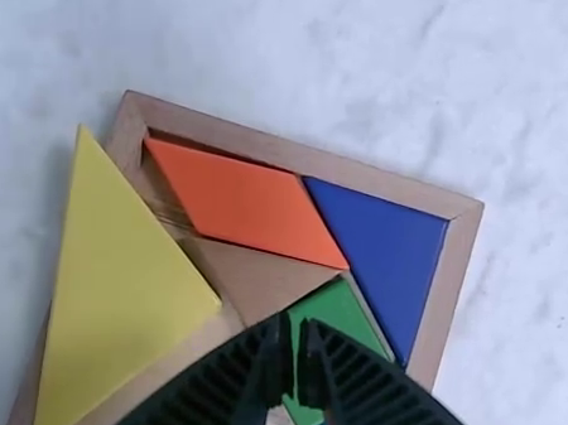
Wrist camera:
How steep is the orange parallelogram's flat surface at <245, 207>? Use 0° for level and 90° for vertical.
1 degree
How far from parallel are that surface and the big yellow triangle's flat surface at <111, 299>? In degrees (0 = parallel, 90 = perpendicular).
4 degrees
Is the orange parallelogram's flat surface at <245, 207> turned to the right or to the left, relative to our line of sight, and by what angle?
4 degrees left
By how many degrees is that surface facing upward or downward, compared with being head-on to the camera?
6 degrees up
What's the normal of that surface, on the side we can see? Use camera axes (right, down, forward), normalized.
(0.00, -0.10, -1.00)
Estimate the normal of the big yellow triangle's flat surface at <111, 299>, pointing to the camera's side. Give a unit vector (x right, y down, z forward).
(0.07, -0.08, -0.99)
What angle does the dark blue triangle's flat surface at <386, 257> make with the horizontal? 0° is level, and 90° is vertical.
1 degree
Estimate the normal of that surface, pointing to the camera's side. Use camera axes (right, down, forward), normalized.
(0.00, -0.10, -0.99)
